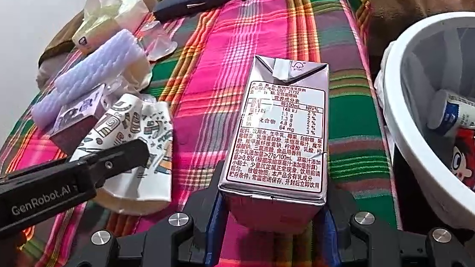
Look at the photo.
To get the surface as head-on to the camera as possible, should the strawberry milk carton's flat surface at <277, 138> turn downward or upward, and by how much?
Turn it 27 degrees down.
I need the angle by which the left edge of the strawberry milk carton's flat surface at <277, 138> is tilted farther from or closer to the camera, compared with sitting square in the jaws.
1 degree closer.
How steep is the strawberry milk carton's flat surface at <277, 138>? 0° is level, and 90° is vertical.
19 degrees.
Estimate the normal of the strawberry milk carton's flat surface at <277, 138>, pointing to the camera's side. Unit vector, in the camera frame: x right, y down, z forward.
[-0.06, -0.47, -0.88]
